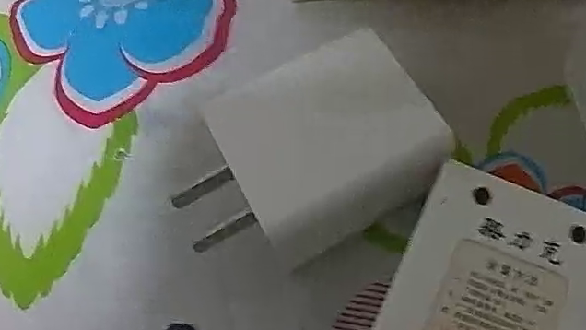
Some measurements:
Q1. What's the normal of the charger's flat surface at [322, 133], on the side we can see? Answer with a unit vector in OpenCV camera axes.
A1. [-0.10, -0.42, -0.90]

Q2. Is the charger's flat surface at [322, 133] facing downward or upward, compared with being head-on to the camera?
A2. upward

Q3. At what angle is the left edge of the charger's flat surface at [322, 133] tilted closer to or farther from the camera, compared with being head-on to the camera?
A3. farther from the camera by 4°

